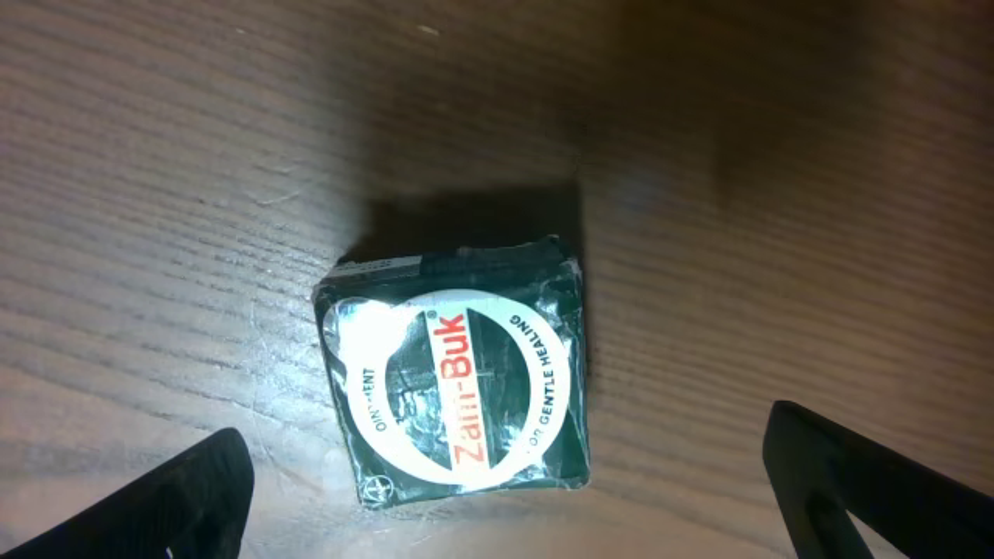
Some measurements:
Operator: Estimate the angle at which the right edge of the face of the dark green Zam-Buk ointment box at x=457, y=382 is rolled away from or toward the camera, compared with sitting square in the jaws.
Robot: 2 deg away
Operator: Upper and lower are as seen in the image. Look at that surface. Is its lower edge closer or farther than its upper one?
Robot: farther
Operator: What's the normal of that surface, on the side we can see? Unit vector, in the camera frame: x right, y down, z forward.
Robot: x=0.04, y=0.26, z=-0.96
